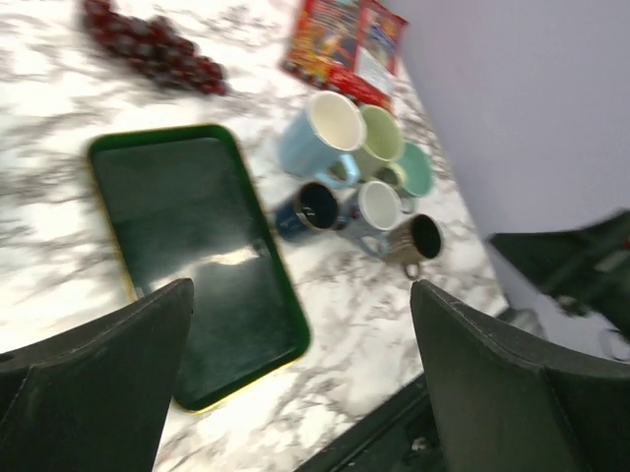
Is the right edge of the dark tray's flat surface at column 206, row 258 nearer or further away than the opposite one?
Further away
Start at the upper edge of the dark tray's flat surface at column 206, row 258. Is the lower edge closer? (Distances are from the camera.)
Yes
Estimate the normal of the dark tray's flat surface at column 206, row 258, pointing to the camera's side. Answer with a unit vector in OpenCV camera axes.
[0.50, -0.27, -0.82]
